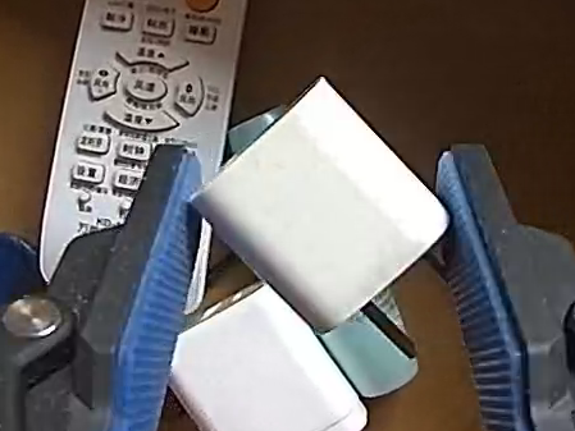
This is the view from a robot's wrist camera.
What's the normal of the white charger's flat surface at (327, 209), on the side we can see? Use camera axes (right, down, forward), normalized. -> (0.03, -0.23, -0.97)
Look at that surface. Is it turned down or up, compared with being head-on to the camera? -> Up
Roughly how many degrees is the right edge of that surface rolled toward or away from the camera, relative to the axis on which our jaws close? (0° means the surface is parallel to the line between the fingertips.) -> Away by 4 deg
